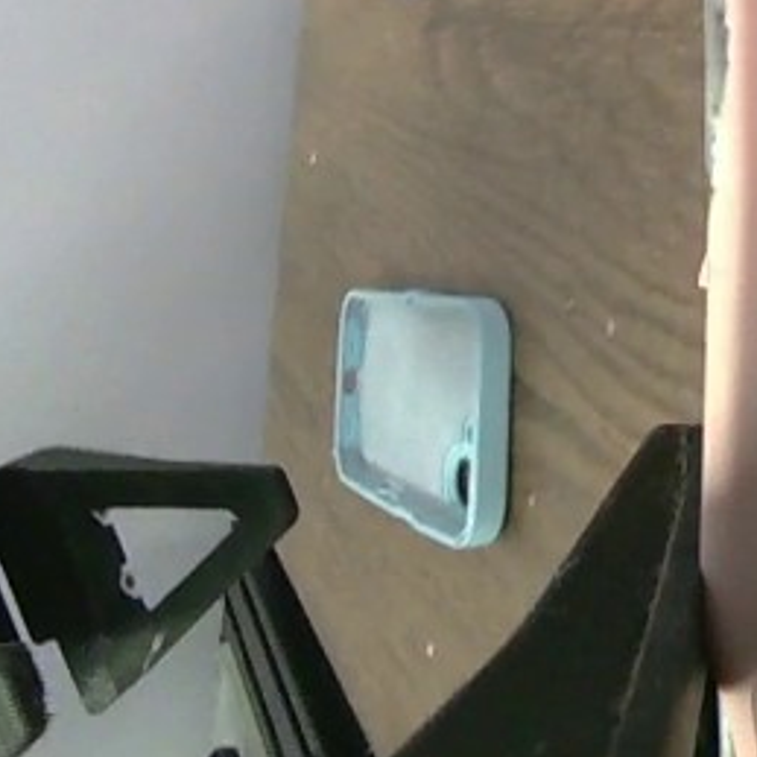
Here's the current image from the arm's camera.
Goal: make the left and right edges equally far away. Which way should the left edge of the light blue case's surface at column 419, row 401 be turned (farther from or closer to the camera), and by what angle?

Turn it 72° closer to the camera.

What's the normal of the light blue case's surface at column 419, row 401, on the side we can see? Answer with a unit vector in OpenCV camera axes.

[-0.96, 0.04, -0.28]

